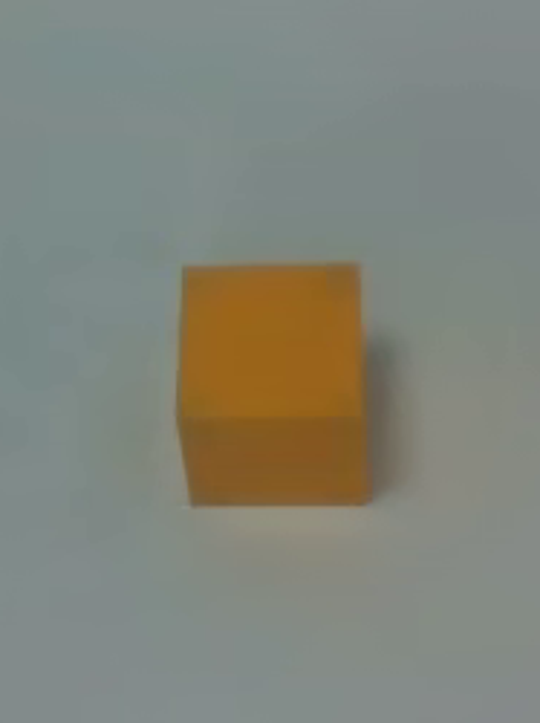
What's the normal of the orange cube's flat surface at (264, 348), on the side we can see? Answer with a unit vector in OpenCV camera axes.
(-0.04, -0.58, -0.82)
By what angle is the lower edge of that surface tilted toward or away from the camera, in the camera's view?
toward by 36 deg
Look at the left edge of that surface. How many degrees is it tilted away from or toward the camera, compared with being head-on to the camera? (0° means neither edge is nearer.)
away by 3 deg
